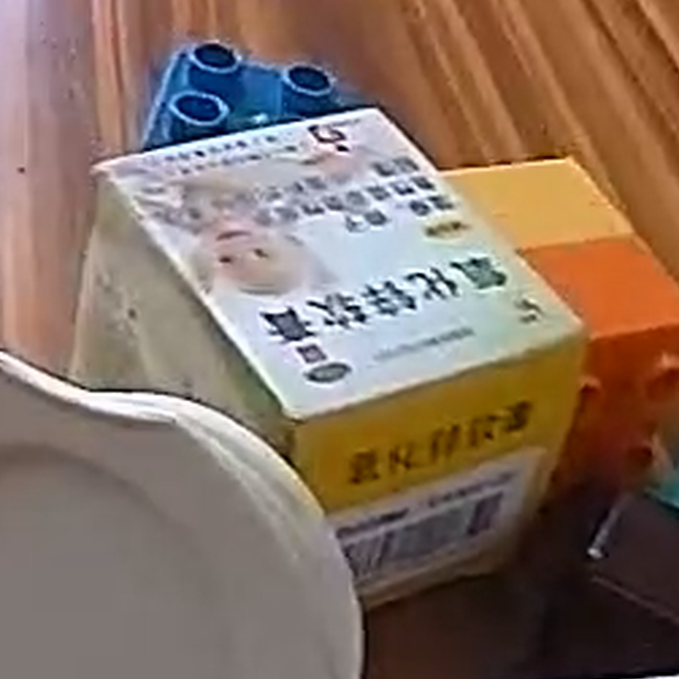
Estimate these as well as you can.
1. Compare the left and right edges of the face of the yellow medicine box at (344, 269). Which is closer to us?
left
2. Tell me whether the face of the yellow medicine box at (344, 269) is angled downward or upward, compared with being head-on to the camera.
up
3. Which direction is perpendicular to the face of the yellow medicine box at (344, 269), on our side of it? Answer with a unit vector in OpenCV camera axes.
[0.21, -0.72, -0.66]
